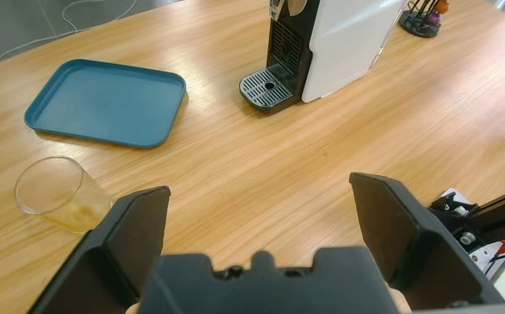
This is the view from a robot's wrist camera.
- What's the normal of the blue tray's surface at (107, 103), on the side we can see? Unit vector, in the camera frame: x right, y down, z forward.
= x=0.06, y=-0.57, z=-0.82
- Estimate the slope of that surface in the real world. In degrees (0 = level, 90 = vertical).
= 0°
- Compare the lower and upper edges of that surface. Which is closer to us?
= the lower edge
